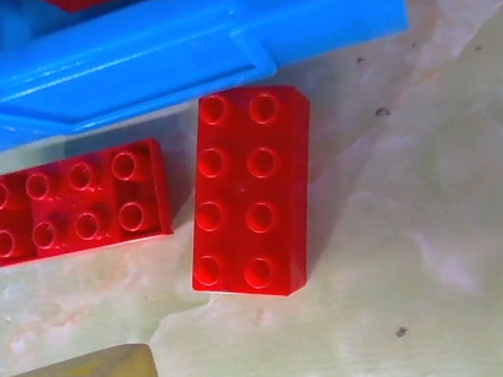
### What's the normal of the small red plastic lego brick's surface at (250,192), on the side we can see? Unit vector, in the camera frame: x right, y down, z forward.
(-0.30, -0.01, -0.95)

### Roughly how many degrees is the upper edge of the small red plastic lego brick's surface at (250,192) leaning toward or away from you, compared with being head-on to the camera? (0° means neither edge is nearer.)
0 deg.

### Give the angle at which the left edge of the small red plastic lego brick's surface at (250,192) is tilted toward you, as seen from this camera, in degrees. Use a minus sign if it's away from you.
-18

